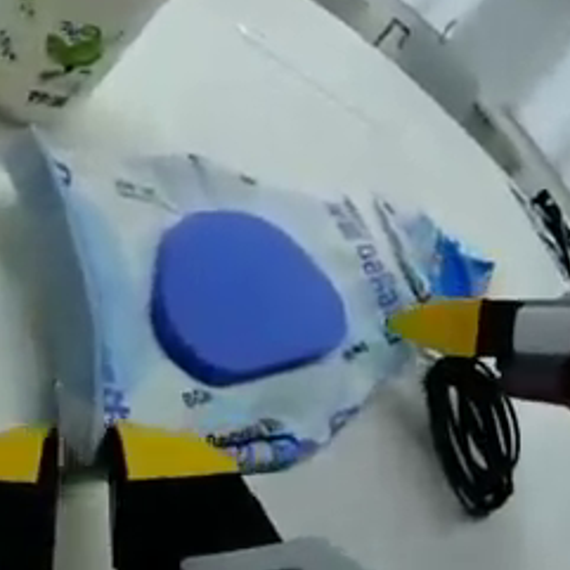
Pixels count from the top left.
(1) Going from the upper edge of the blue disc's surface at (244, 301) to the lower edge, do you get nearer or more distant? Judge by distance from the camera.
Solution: nearer
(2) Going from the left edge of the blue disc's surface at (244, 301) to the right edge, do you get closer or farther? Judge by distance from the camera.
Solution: farther
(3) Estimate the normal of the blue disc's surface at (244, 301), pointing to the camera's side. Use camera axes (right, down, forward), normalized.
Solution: (0.69, -0.48, -0.54)
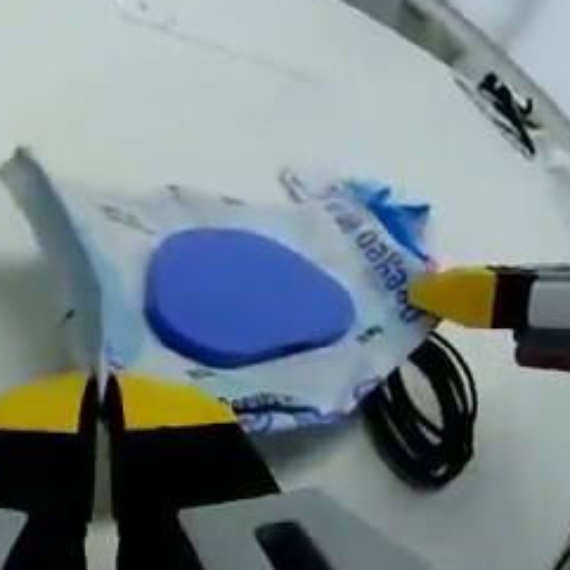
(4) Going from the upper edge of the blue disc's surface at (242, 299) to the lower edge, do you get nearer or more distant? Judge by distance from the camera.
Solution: nearer
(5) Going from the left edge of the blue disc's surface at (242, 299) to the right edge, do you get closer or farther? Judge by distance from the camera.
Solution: farther
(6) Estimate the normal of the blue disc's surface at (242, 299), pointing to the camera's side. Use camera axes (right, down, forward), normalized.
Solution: (0.57, -0.62, -0.54)
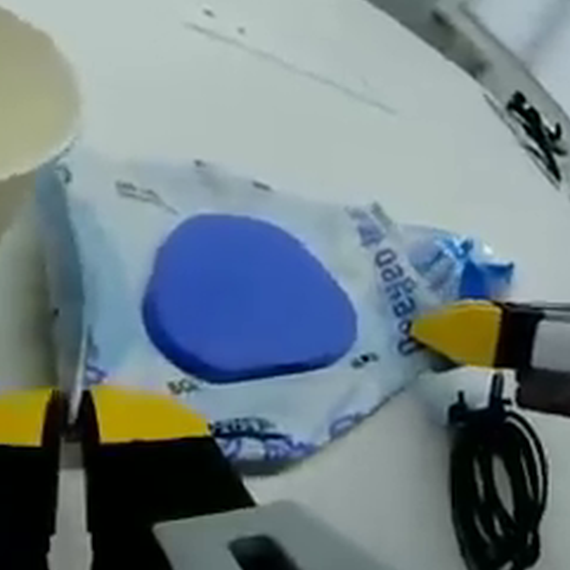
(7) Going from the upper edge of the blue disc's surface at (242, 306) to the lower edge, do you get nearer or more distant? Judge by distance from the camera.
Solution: nearer
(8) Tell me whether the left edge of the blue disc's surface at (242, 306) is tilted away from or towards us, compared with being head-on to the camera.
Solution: towards
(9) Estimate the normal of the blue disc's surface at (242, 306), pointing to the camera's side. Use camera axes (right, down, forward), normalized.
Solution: (0.63, -0.50, -0.59)
